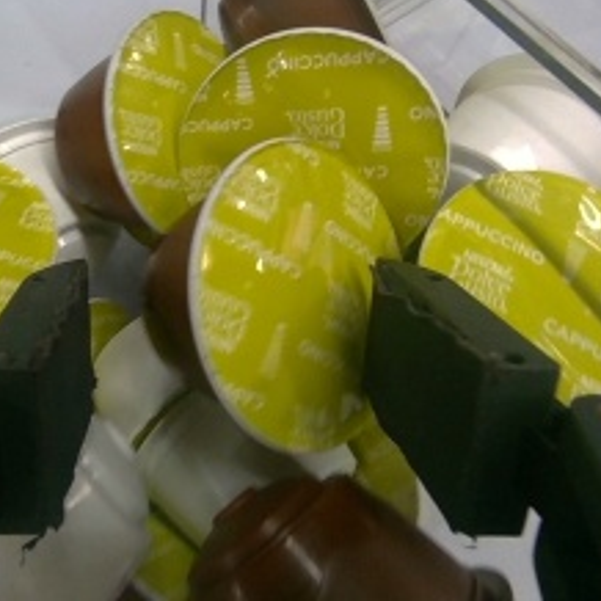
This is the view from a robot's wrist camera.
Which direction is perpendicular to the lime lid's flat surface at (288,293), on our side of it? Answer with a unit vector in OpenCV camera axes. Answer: (0.56, -0.05, -0.82)
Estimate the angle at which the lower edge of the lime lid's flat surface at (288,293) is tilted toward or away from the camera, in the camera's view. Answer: 4° toward the camera.
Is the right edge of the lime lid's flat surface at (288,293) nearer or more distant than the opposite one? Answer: More distant.
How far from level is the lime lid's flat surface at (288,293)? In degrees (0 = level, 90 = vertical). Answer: 28°.
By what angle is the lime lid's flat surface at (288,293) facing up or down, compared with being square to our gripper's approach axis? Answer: 24° up.
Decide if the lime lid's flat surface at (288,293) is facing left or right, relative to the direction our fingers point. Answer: Right.
